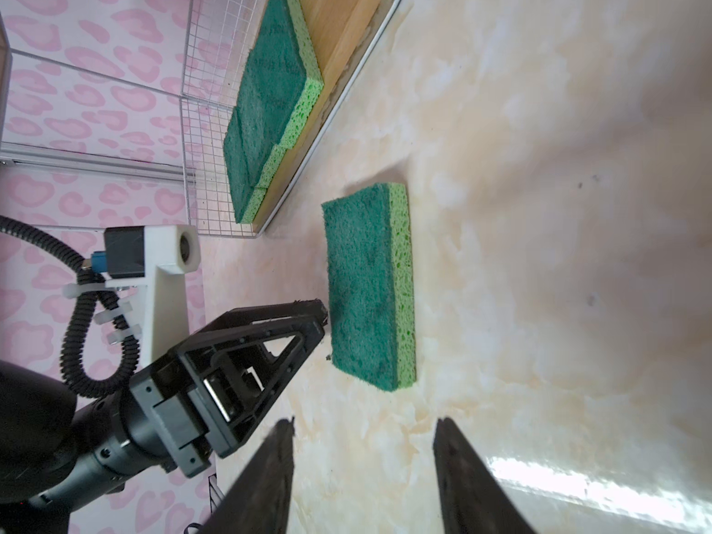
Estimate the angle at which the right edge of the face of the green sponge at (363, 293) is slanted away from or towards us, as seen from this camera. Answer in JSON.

{"direction": "towards", "degrees": 52}

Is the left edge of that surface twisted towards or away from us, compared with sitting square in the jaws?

away

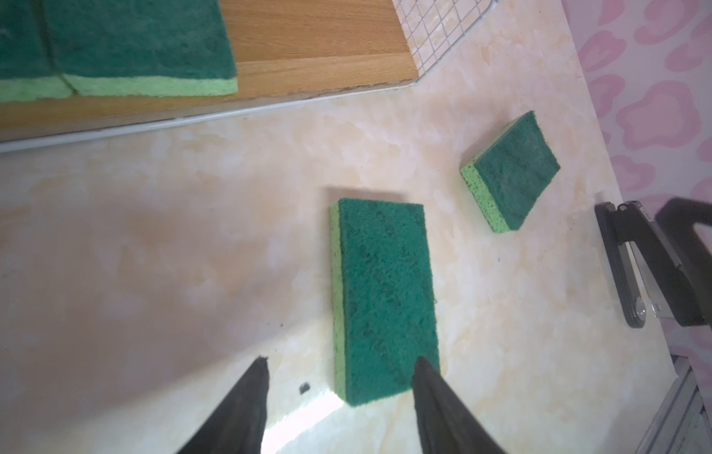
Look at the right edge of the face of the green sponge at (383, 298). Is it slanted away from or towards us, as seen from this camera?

away

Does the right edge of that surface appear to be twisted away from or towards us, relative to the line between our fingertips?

away

